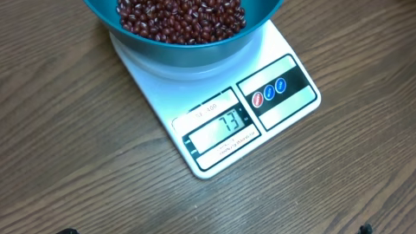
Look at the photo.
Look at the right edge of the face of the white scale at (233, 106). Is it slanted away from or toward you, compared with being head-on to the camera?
away from me
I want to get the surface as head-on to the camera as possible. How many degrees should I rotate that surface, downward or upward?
turn it 16 degrees downward
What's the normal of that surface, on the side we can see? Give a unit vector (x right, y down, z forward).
[0.11, -0.23, -0.97]
